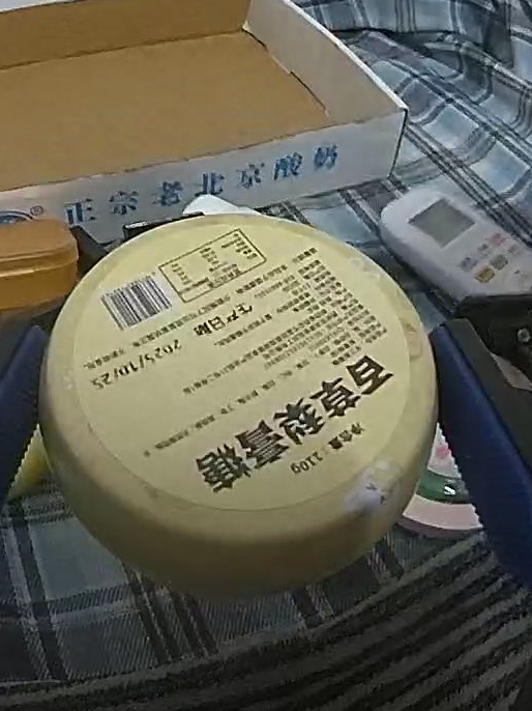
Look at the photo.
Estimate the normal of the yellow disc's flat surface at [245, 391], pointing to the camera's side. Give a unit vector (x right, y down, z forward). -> (0.06, -0.48, -0.88)
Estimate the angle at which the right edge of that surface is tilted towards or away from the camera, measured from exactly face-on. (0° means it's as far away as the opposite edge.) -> 2° away from the camera
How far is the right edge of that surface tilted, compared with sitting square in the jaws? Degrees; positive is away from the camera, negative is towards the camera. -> 1
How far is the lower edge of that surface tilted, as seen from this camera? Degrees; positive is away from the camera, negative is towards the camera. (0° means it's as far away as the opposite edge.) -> -25
